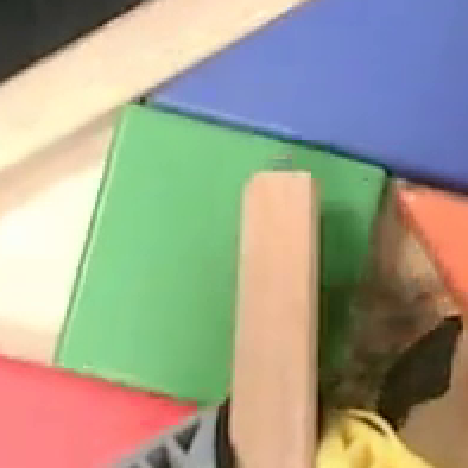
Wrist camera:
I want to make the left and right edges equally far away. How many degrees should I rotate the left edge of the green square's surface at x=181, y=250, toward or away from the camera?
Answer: turn it 5° toward the camera
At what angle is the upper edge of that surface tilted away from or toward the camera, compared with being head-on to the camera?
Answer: 8° away
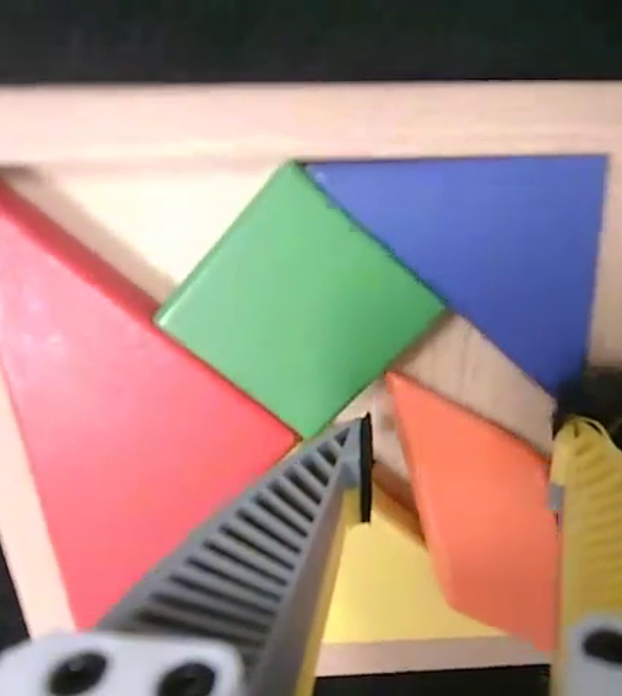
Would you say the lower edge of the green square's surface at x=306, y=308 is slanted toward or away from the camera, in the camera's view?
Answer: away
